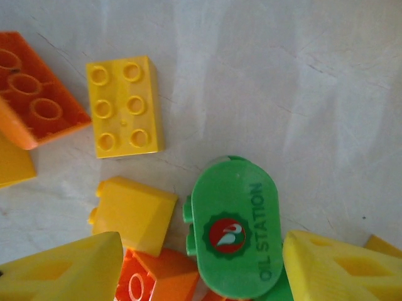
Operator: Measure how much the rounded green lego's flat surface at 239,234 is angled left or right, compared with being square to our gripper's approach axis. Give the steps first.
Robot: Normal (right, down, forward): (-0.05, 0.05, -1.00)
Fingers: (-0.01, -0.44, 0.90)
Result: 3 degrees left
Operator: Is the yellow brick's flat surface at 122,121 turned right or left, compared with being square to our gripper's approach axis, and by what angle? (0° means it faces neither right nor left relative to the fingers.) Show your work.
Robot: Normal (right, down, forward): (-0.02, 0.04, -1.00)
Fingers: (-0.01, -0.44, 0.90)
Result: 1 degree left
